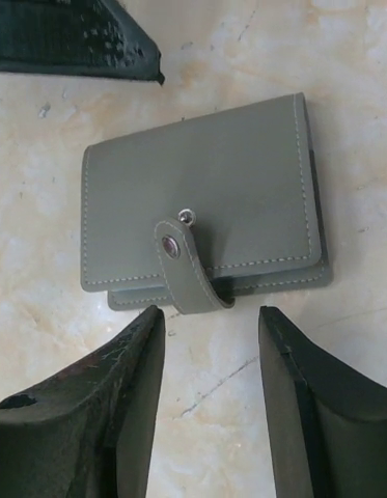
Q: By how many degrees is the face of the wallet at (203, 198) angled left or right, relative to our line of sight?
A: 20° left
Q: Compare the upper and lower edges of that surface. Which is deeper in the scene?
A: upper
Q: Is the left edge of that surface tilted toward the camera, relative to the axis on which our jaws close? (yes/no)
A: no
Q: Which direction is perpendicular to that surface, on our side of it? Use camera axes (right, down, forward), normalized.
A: [-0.36, -0.13, -0.92]
